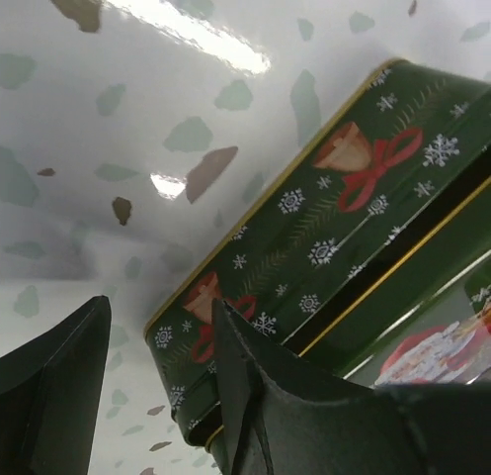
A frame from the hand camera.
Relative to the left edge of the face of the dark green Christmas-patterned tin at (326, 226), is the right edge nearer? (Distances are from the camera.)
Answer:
yes
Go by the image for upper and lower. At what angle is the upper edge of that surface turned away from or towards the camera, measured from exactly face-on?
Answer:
away from the camera by 25°
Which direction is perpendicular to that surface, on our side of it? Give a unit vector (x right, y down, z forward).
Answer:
(-0.54, -0.37, -0.76)
